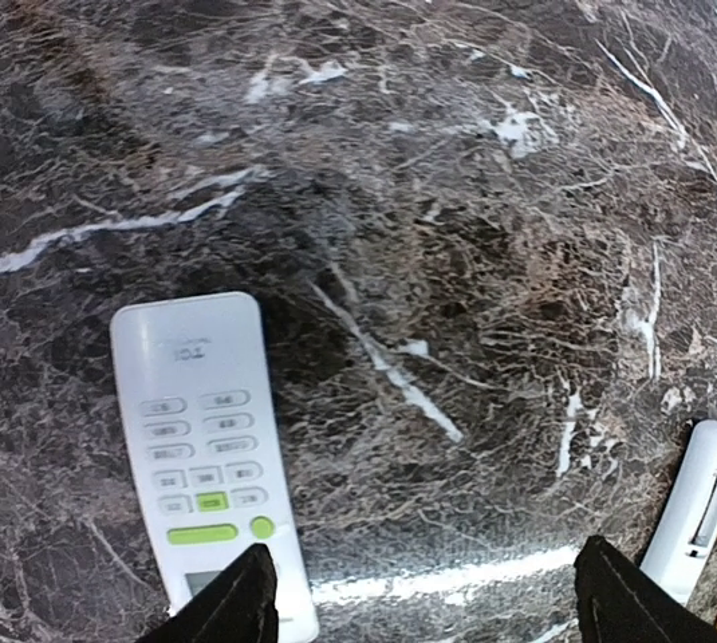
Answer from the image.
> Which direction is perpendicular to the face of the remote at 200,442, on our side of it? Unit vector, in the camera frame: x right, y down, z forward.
(0.18, -0.05, -0.98)
